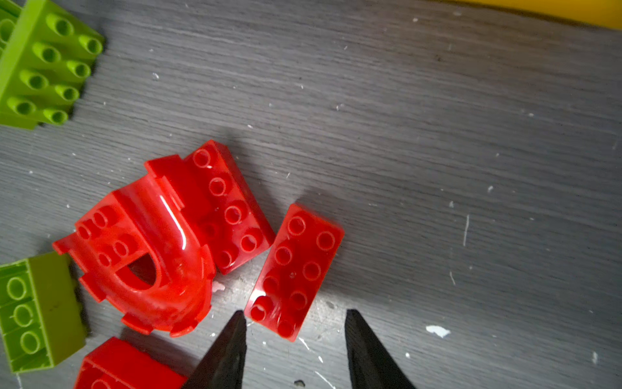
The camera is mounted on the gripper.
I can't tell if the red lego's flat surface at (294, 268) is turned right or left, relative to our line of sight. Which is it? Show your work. Normal (right, down, forward): x=-0.08, y=0.04, z=-1.00
Result: Left
